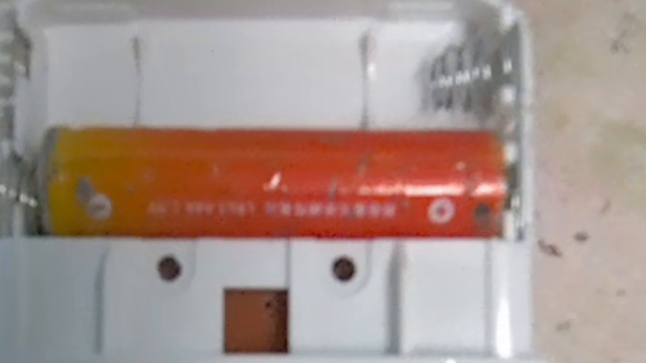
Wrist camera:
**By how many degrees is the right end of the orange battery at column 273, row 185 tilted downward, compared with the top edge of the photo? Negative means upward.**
-1

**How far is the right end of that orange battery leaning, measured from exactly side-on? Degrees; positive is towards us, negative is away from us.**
0

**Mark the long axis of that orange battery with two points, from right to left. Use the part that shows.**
column 507, row 183 and column 41, row 187

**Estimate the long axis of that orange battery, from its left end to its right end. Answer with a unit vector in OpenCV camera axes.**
x=1.00, y=0.00, z=0.05

